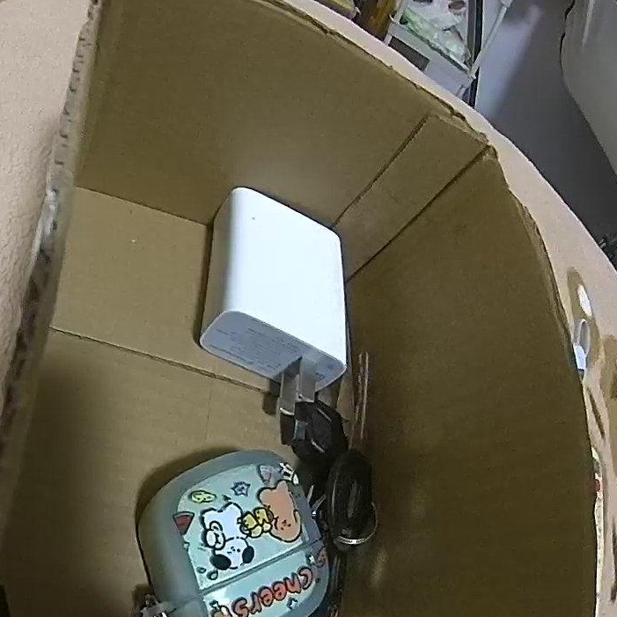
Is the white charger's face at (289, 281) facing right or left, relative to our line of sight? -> right
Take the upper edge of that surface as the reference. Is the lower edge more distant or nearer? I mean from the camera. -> nearer
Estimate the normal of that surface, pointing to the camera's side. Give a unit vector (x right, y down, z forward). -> [0.51, -0.51, -0.69]
